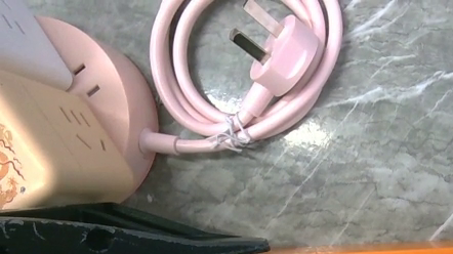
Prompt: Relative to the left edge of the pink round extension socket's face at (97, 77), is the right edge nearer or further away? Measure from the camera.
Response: nearer

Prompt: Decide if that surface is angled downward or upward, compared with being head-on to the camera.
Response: up

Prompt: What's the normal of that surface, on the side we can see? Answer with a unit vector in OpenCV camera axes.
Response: (-0.28, -0.17, -0.94)

